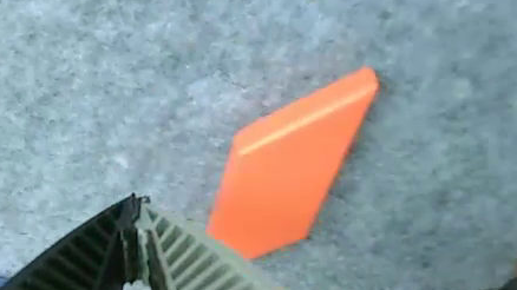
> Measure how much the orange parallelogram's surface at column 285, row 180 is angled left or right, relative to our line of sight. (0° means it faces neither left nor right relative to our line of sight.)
6 degrees right.
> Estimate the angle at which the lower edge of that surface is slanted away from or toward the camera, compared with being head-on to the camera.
40 degrees away from the camera.
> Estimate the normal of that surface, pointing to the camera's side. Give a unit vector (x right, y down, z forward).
(0.04, 0.58, -0.81)
